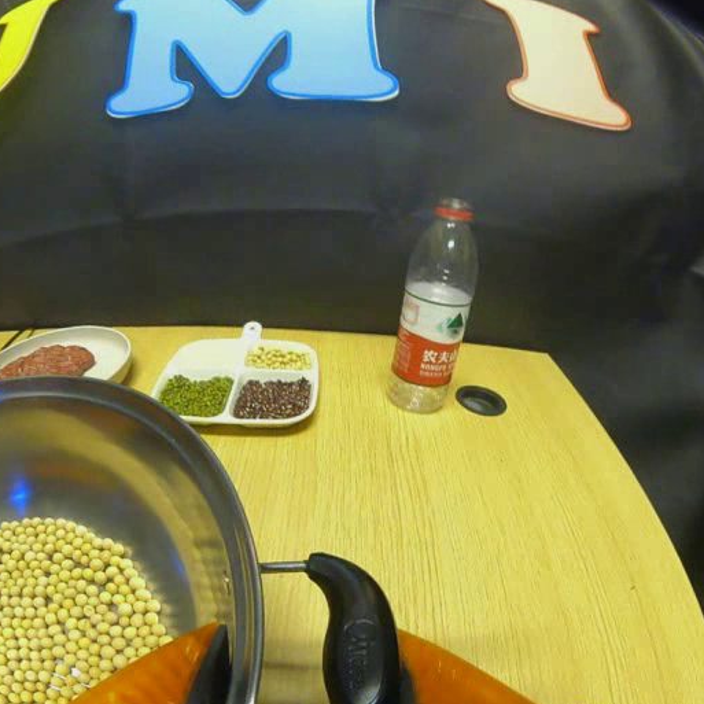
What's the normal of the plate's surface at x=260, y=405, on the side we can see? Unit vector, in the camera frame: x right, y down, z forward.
(0.11, -0.87, -0.48)

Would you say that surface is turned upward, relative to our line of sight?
Yes

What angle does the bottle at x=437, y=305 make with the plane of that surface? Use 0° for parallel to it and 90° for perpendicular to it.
77°

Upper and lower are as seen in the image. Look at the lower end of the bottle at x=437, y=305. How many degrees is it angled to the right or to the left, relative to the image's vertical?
Left by 10°

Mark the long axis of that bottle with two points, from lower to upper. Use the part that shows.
x=414, y=411 and x=453, y=198

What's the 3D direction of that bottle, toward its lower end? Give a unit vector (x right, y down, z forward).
(-0.13, 0.96, 0.26)

